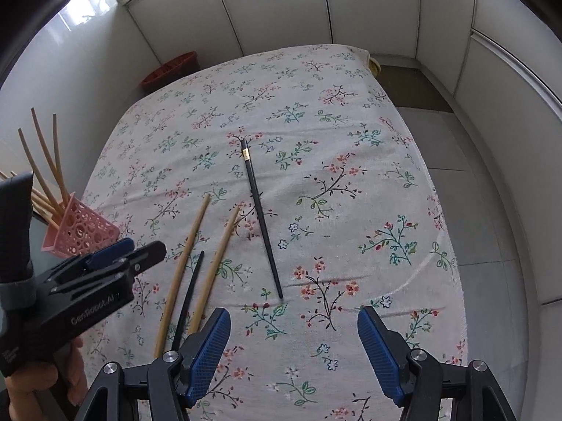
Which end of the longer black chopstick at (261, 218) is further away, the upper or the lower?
upper

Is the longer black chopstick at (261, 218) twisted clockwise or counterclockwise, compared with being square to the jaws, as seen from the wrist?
counterclockwise

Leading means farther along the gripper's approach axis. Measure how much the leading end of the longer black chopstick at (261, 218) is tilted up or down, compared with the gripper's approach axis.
up by 53°

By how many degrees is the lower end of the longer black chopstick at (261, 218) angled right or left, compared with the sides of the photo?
right by 14°

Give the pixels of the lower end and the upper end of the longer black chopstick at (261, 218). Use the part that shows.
(281, 298) and (242, 138)

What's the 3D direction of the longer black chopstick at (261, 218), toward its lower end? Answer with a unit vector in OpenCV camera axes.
[0.24, 0.81, -0.53]

